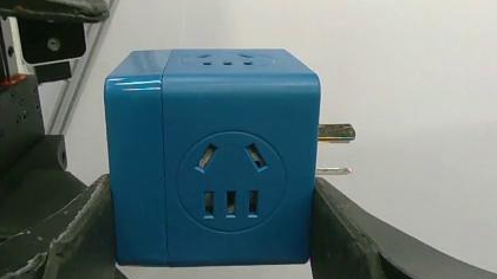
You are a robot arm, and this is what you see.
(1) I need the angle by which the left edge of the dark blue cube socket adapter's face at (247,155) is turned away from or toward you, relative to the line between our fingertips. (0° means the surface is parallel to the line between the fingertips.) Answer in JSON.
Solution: {"direction": "toward", "degrees": 2}
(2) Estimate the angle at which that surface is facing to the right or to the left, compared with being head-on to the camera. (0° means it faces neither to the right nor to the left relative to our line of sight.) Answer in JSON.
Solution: {"direction": "right", "degrees": 5}
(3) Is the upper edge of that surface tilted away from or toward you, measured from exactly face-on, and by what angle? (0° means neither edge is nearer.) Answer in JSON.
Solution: {"direction": "toward", "degrees": 19}
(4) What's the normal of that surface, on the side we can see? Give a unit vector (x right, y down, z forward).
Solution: [0.09, 0.28, -0.95]
